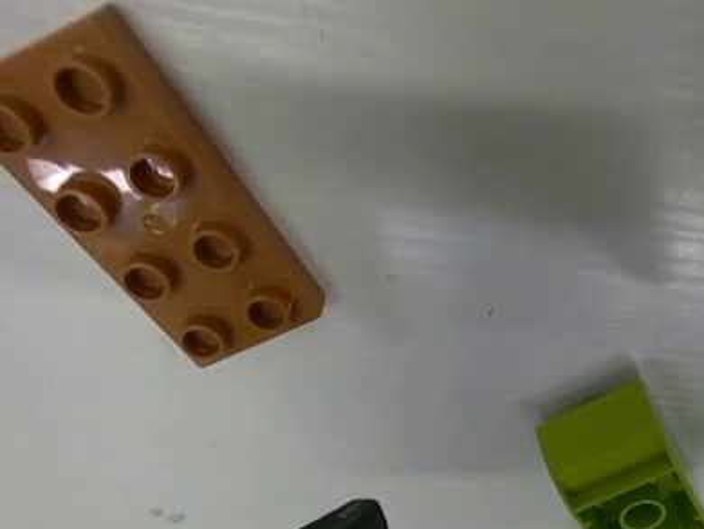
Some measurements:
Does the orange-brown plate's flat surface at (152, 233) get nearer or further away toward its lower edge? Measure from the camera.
further away

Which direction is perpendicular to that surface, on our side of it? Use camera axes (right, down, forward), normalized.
x=-0.03, y=0.45, z=-0.89

